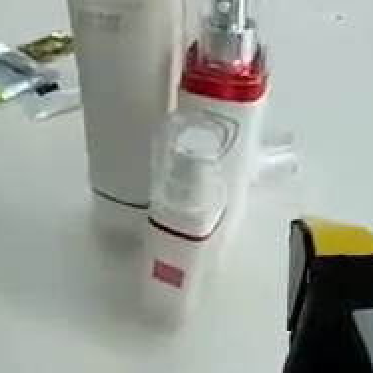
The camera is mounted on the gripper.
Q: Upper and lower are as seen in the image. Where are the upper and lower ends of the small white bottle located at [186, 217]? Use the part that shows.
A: [198, 112] and [167, 320]
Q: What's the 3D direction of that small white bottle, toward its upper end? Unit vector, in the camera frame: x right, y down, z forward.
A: x=0.08, y=-0.80, z=-0.60
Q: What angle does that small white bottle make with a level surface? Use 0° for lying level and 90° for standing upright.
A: 82 deg.
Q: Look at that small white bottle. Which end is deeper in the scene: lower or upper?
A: Lower.
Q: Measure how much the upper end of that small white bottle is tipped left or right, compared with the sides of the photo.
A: Right by 9 deg.
